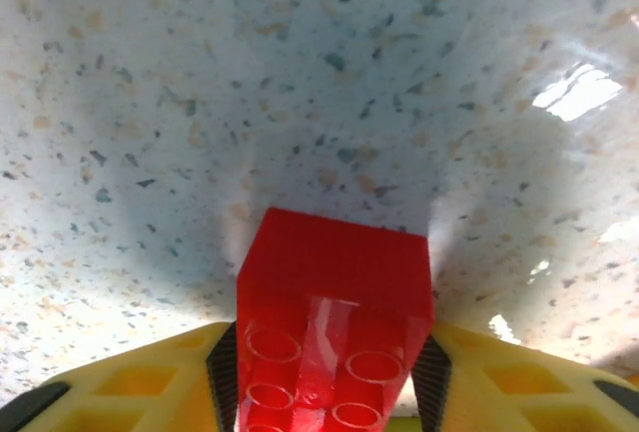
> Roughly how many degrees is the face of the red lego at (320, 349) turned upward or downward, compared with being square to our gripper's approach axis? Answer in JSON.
{"direction": "down", "degrees": 7}
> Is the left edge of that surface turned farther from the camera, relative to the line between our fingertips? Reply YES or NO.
YES
